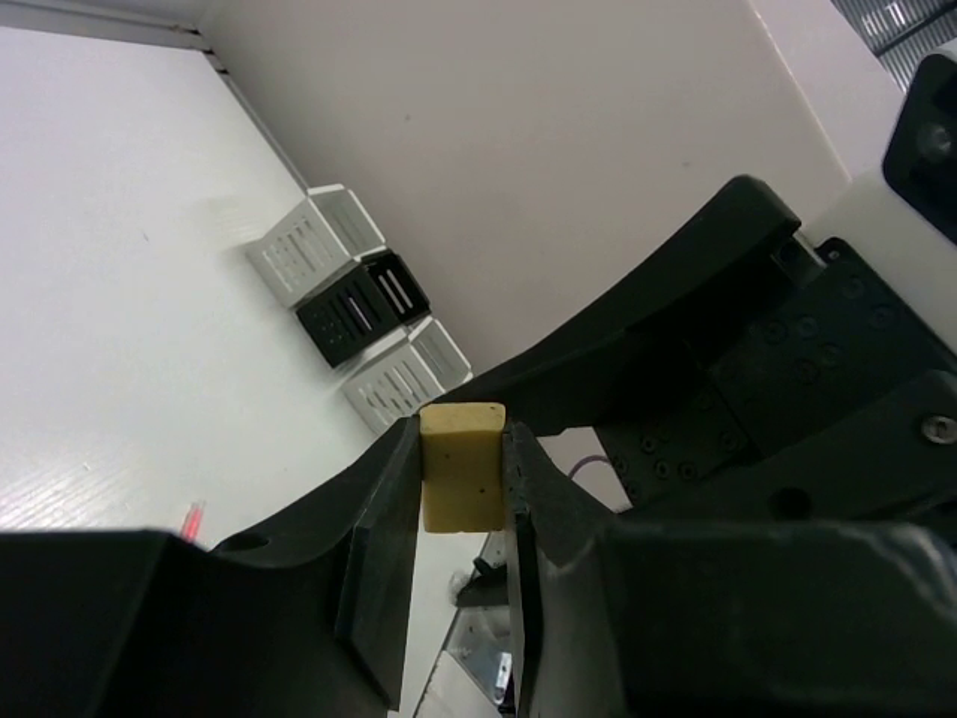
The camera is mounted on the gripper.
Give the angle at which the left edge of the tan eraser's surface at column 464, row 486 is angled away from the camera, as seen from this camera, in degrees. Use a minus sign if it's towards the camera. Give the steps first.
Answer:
Normal (right, down, forward): [0.06, 0.43, -0.90]
Result: -3
